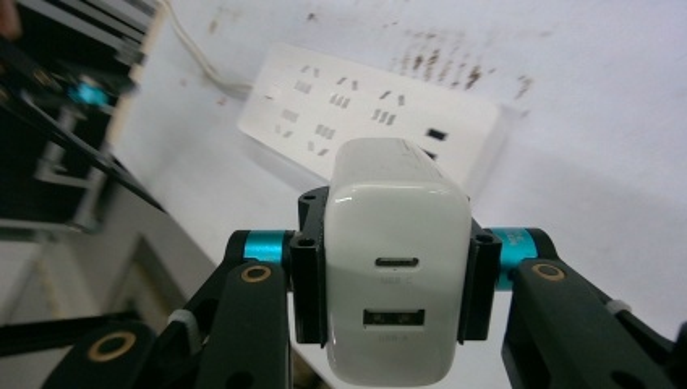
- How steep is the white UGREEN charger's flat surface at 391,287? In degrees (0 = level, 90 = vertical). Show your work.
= Normal (right, down, forward): (-0.03, 0.29, -0.96)
Up: (-0.55, -0.18, -0.81)
Result: 42°.
